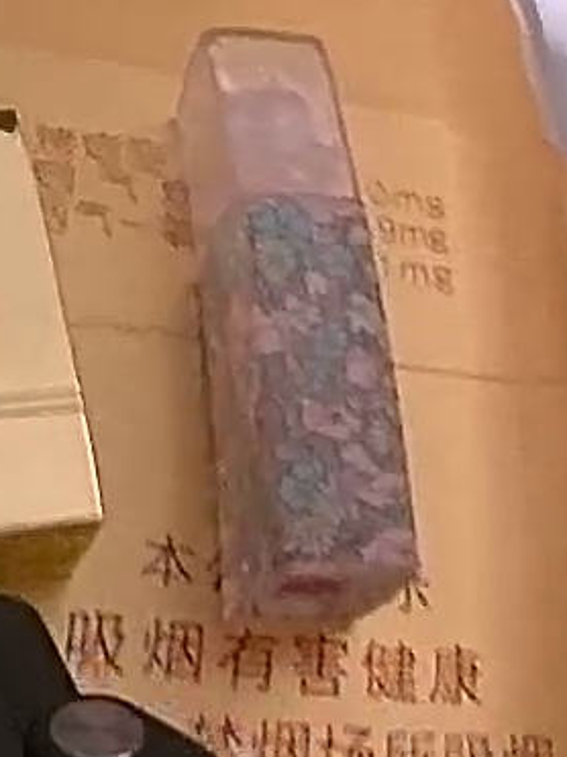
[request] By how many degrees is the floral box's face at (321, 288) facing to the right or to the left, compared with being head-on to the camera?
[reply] right by 18 degrees
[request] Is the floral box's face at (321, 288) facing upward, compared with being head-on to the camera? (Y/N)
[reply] Y
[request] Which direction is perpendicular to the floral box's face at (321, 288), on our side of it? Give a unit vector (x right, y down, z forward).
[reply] (0.25, -0.47, -0.85)
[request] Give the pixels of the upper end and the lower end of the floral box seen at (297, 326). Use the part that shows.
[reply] (247, 23) and (321, 631)
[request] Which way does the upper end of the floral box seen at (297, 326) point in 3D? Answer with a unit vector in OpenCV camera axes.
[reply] (-0.11, -0.89, 0.44)
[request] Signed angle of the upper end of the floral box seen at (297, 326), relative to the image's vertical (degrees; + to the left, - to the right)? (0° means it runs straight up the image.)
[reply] 7
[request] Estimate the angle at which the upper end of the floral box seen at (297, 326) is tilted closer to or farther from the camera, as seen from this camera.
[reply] farther by 30 degrees
